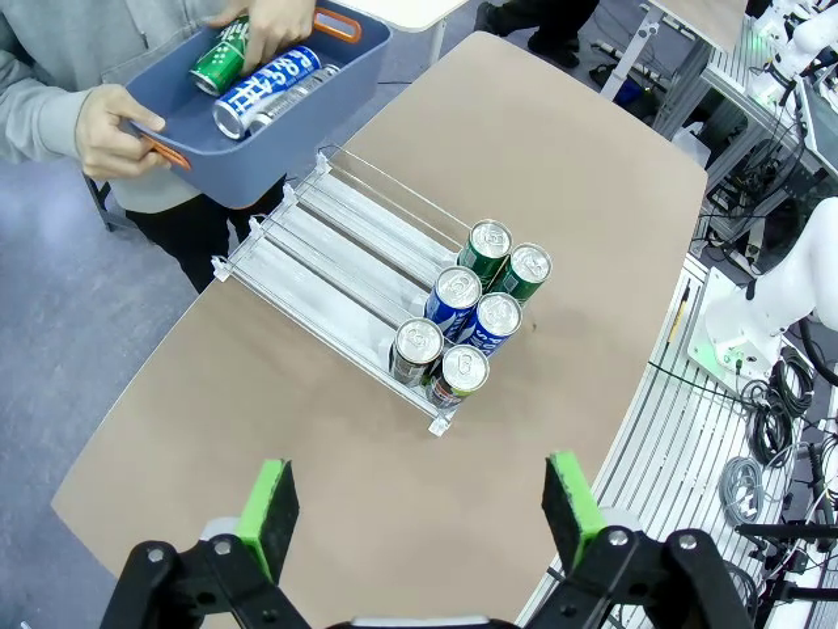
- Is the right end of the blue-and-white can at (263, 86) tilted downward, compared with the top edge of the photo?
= no
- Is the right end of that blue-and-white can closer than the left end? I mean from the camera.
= no
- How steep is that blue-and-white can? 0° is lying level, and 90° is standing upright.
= 0 deg
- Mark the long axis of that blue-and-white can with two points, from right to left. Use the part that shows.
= (313, 51) and (216, 124)
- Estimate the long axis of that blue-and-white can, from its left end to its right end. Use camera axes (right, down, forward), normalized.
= [0.56, -0.74, 0.37]
